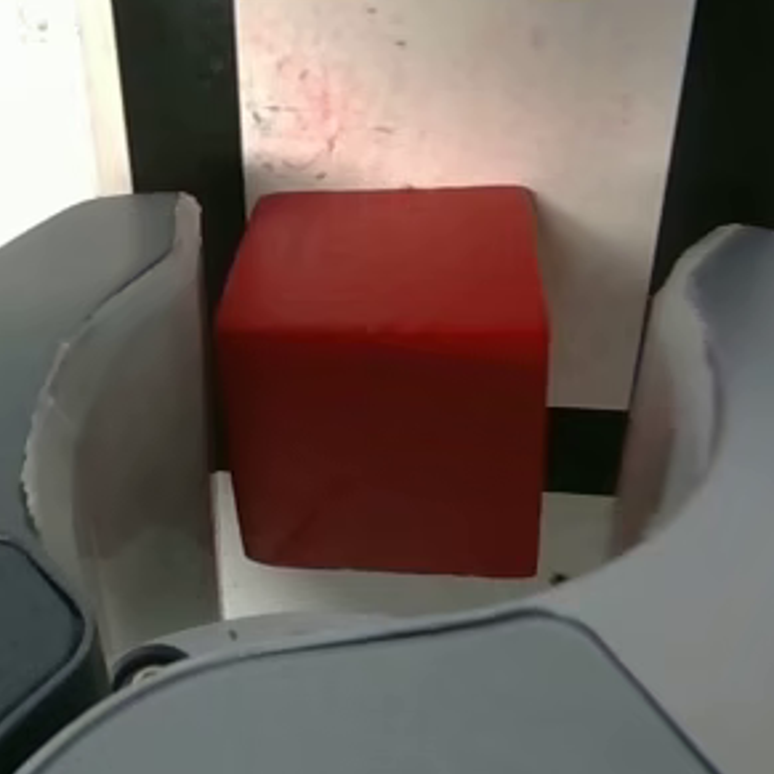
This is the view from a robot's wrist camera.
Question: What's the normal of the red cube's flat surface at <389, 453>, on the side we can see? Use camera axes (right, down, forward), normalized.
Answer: [-0.05, 0.49, -0.87]

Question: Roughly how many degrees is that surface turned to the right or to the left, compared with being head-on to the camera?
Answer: 3° left

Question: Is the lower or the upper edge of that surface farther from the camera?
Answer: lower

